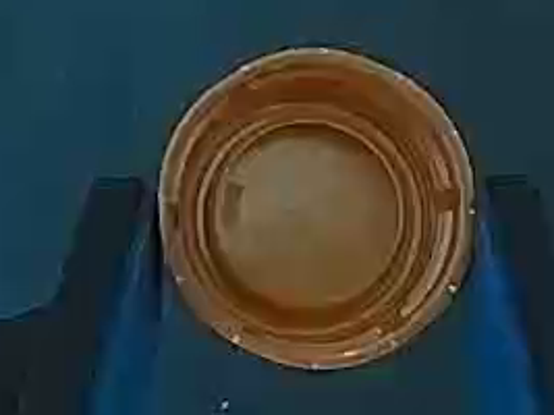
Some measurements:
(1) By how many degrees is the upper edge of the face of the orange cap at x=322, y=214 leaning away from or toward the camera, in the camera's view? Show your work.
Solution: Normal (right, down, forward): [0.02, -0.10, -0.99]
Result: 5 degrees away
